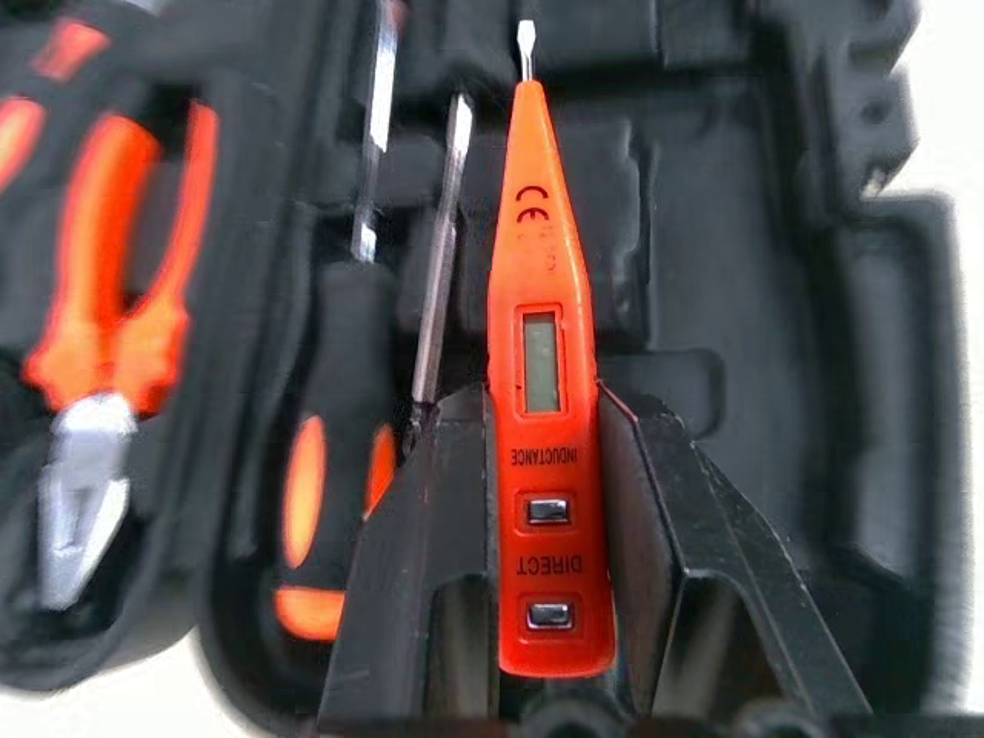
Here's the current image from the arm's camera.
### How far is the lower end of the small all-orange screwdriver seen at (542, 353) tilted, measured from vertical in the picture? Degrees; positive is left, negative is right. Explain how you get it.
Ends: lower (559, 677); upper (523, 20)
Result: -3

